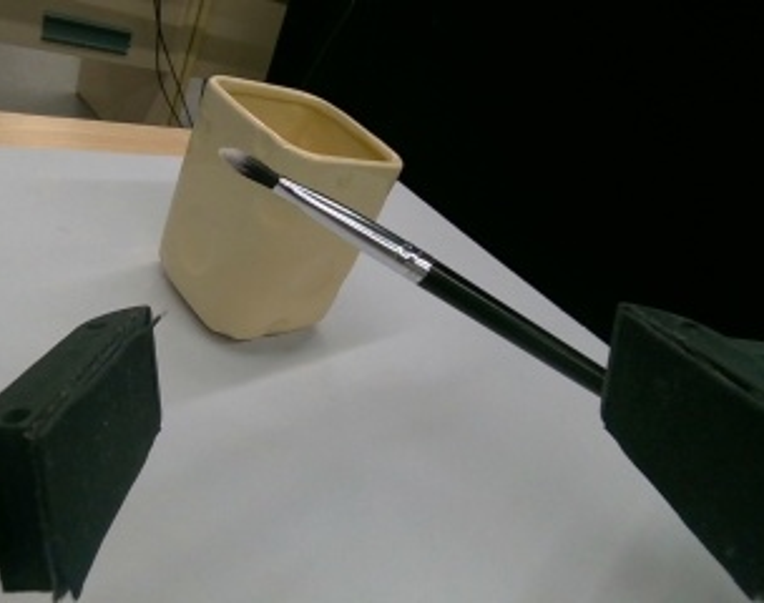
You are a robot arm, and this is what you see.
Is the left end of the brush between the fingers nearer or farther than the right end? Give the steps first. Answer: Ends: left 224,148; right 606,383
Axis, right to left (right, down, forward): x=-0.80, y=-0.47, z=-0.36
Result: nearer
